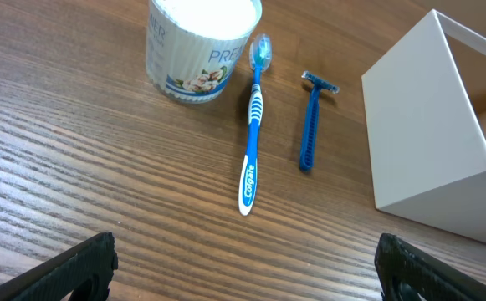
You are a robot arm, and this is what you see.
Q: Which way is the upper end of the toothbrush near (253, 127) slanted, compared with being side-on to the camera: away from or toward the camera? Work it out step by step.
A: Ends: upper (261, 34); lower (246, 215)
Axis, lower to upper (right, down, forward): [0.09, -0.87, 0.49]
Result: Away.
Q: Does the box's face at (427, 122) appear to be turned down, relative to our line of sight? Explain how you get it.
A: Normal (right, down, forward): [-0.93, -0.30, -0.22]
Result: Nope.
